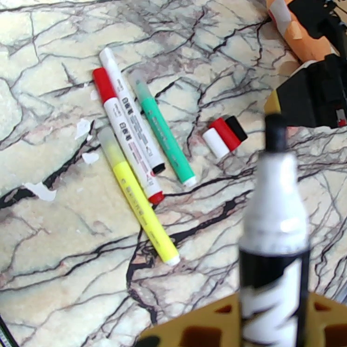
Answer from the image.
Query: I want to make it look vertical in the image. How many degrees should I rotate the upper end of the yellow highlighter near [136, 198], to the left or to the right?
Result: Turn it 28° to the right
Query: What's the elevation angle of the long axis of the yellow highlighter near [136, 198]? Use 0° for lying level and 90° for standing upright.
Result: 1°
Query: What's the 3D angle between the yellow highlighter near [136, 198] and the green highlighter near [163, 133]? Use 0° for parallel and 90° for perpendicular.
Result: 1°
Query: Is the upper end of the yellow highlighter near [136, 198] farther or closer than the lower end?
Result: Farther
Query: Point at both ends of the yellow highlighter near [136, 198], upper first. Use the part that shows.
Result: [102, 128] and [175, 264]
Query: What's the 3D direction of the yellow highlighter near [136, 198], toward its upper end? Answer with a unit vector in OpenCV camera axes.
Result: [-0.49, -0.85, 0.17]
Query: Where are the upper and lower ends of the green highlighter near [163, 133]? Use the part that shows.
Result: [136, 80] and [192, 186]
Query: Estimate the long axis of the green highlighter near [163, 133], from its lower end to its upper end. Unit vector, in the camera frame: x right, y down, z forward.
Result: [-0.48, -0.86, 0.16]
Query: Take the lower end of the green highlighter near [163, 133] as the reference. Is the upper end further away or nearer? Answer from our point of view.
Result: Further away
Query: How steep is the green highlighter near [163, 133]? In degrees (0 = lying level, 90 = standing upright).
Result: 0°
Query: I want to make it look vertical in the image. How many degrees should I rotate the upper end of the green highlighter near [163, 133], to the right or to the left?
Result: Turn it 28° to the right
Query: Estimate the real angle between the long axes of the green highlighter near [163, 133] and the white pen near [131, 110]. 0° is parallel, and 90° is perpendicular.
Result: 0°
